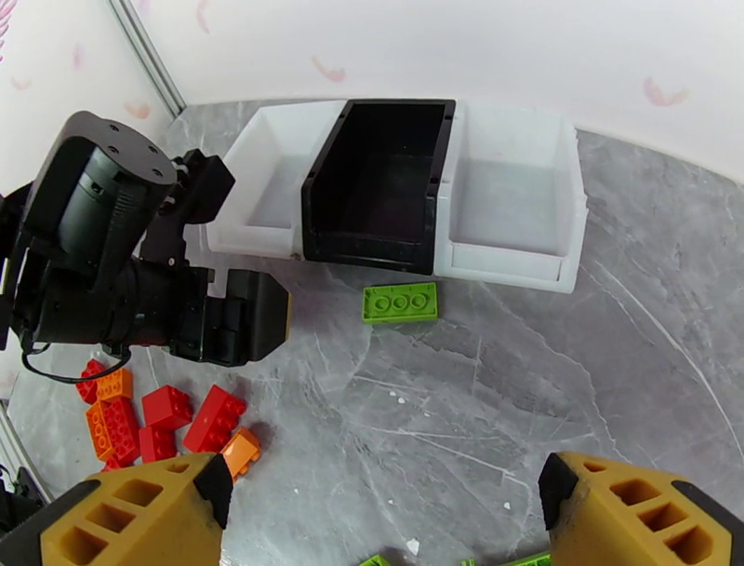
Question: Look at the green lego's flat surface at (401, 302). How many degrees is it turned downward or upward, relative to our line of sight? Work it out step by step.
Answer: Normal (right, down, forward): [-0.23, -0.43, -0.87]
Result: 23 degrees upward

